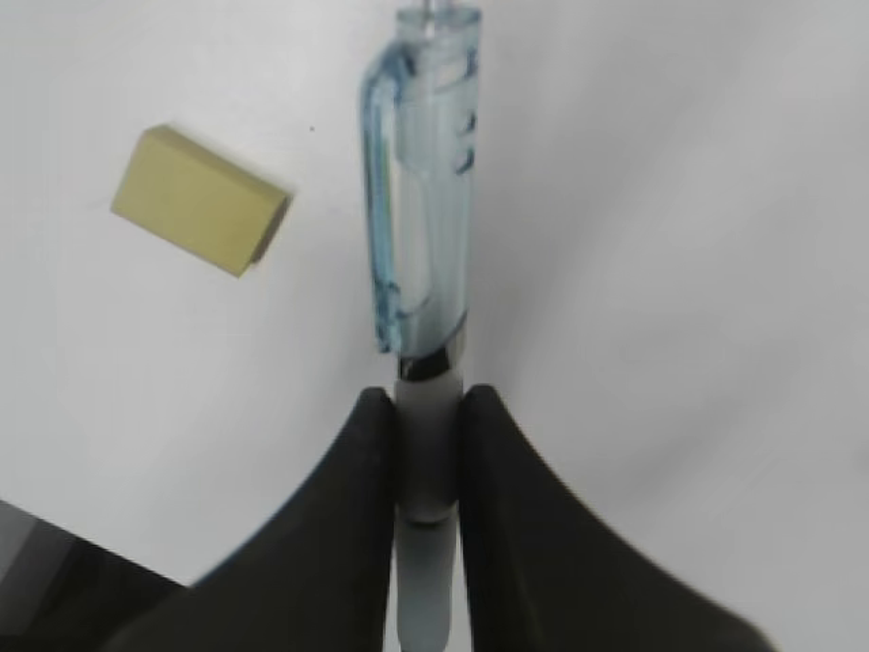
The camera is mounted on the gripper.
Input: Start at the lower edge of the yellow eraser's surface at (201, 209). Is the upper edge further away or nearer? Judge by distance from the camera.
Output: Nearer.
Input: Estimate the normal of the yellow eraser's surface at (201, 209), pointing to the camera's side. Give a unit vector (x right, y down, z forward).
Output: (-0.02, 0.39, -0.92)
